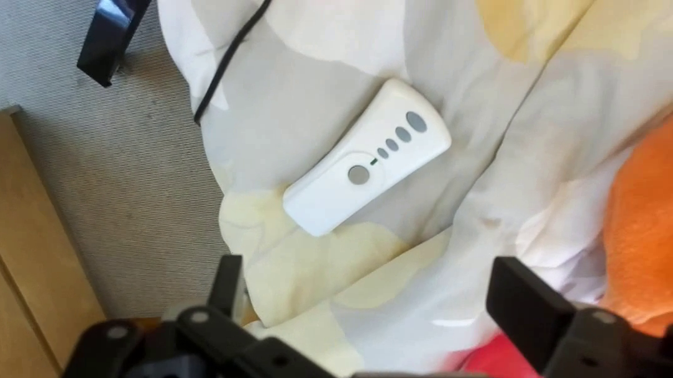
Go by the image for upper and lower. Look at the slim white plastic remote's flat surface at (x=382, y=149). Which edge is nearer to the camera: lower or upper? the upper edge
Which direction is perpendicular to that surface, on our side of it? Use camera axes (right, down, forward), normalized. x=-0.06, y=0.38, z=-0.92
